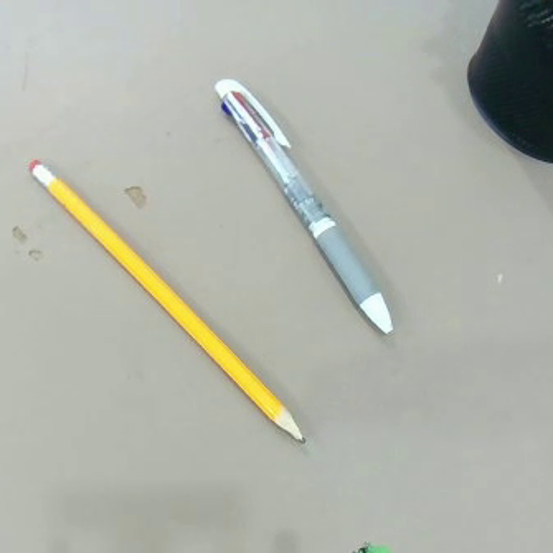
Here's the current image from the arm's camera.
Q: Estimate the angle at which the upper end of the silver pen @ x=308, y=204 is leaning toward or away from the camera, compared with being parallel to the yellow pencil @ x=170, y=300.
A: Away from the camera by 6°
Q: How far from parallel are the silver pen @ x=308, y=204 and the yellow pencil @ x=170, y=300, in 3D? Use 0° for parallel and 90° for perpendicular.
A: 16°
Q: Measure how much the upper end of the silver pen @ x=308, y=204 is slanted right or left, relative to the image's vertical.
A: Left by 32°
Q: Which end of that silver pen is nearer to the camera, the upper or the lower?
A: The lower end
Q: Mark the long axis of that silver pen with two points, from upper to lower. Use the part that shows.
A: x=223, y=78 and x=385, y=334
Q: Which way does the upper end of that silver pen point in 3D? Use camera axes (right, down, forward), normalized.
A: (-0.47, -0.83, 0.29)
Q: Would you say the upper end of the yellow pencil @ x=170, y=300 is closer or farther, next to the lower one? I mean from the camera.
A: Farther
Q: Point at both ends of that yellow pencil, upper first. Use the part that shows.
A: x=31, y=162 and x=304, y=441
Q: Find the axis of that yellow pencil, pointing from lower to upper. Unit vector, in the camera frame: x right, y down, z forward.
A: (-0.70, -0.68, 0.23)
